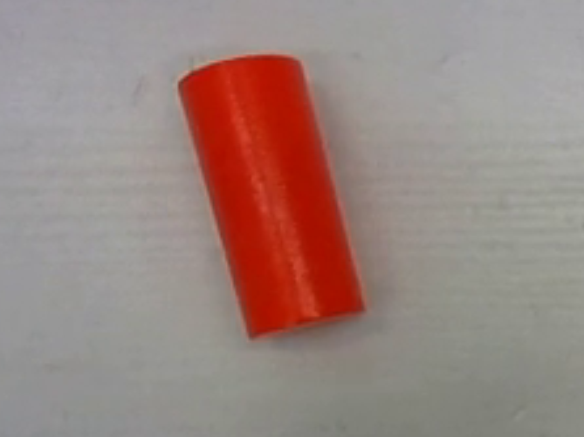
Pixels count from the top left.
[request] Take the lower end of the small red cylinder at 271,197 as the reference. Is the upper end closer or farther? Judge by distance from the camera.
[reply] Farther
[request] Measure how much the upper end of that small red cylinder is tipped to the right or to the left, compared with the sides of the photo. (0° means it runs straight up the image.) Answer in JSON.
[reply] {"direction": "left", "degrees": 16}
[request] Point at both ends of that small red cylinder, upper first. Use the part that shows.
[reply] 231,59 and 309,324
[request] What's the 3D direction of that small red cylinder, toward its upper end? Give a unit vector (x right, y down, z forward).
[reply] [-0.25, -0.96, 0.13]
